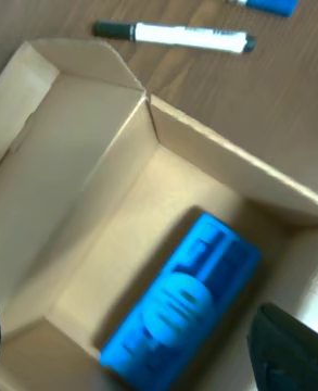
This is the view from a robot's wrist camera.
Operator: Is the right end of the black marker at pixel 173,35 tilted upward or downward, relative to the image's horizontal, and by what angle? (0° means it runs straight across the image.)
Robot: 5 deg down
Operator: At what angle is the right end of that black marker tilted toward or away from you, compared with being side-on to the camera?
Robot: 9 deg toward
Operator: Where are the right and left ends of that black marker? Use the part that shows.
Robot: 255,43 and 94,28
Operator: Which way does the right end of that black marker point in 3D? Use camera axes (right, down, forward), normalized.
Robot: (0.97, 0.19, -0.12)
